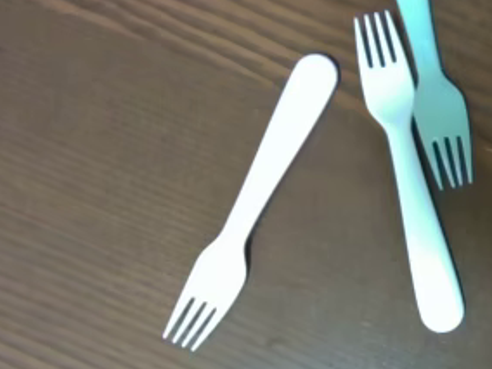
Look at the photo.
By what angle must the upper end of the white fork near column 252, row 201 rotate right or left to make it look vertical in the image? turn it 26° left
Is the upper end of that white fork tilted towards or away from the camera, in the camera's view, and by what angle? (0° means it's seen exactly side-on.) 2° away from the camera
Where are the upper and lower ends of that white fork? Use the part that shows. column 323, row 55 and column 183, row 346
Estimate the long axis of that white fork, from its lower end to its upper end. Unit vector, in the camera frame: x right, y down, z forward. (0.44, -0.90, 0.05)
